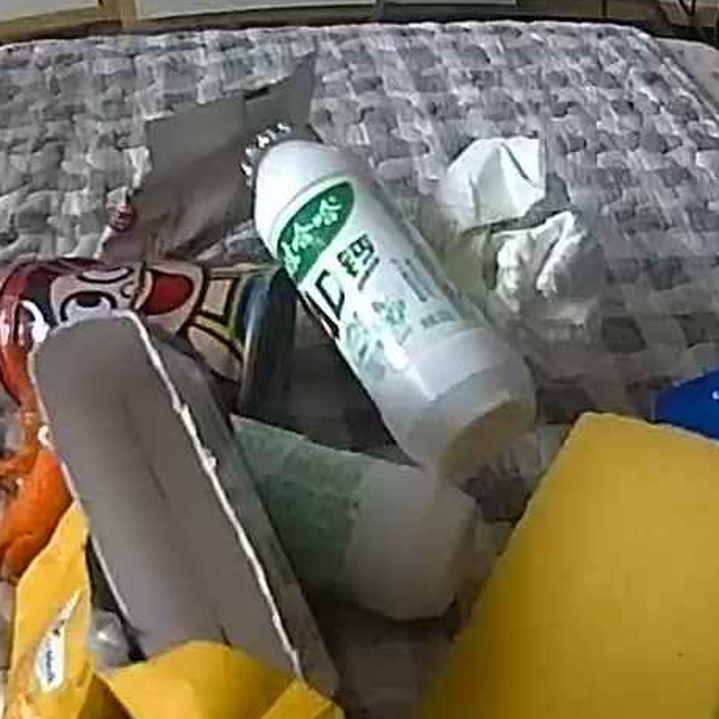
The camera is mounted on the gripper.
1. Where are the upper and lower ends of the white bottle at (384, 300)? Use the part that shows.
(271, 147) and (495, 457)
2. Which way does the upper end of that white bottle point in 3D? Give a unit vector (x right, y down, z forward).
(-0.50, -0.73, 0.46)
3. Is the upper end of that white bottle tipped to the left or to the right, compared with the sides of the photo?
Left.
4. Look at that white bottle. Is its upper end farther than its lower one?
Yes.
